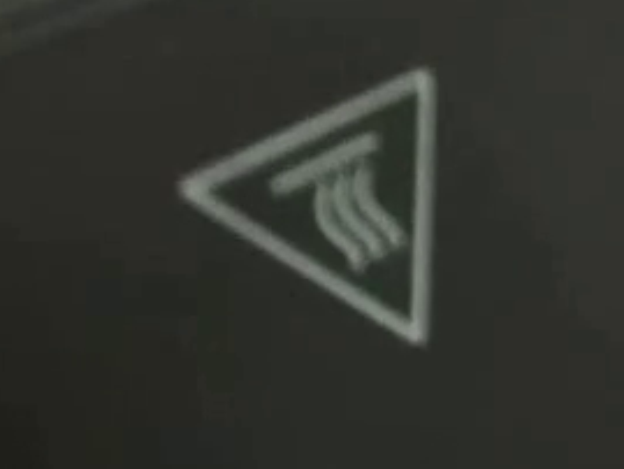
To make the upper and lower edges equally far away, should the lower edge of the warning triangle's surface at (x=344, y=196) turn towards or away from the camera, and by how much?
Turn it towards the camera by 5 degrees.
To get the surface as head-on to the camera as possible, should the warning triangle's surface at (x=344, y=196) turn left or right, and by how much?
Turn it left by 23 degrees.
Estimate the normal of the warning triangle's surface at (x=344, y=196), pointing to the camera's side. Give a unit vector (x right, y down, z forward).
[0.37, 0.10, -0.92]
